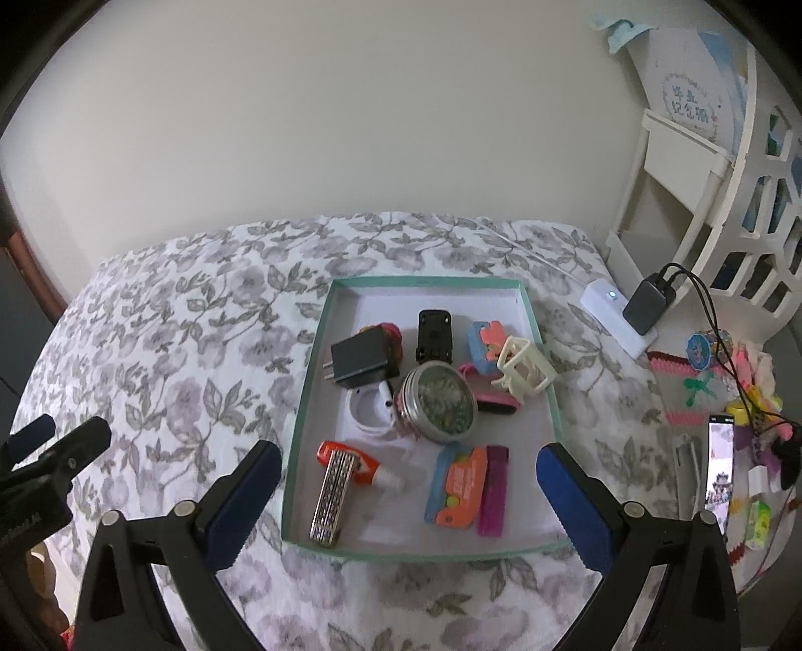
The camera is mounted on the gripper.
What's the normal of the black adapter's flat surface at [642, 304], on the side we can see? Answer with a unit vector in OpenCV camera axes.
(-0.88, 0.39, -0.29)
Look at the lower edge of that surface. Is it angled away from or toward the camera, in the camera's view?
Away
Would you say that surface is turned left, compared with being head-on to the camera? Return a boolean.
True
